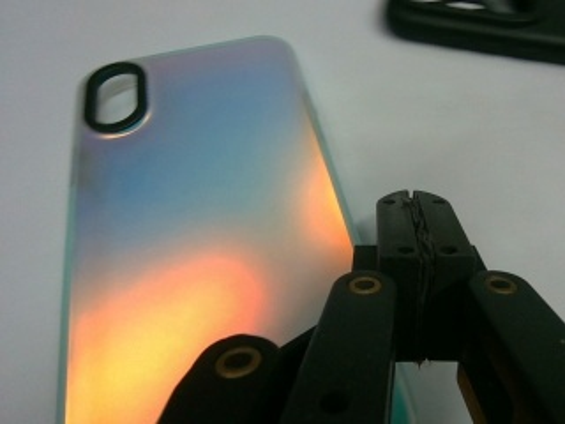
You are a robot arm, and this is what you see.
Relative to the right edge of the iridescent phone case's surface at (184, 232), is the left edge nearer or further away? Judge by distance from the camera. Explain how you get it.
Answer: Normal (right, down, forward): x=-0.17, y=-0.45, z=-0.88
Result: further away
